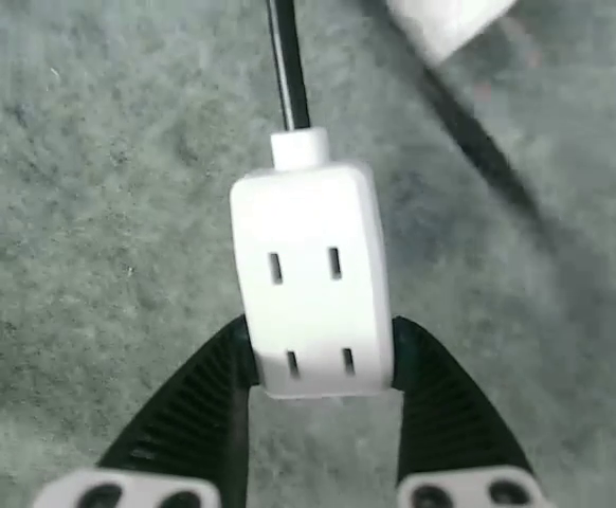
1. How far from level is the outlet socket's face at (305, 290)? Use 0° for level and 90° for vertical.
13°.
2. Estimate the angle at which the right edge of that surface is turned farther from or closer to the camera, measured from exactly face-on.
Closer to the camera by 7°.
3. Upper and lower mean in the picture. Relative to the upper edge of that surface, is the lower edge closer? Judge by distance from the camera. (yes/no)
No.
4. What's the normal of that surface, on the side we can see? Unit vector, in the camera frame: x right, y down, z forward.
(-0.11, 0.29, -0.95)
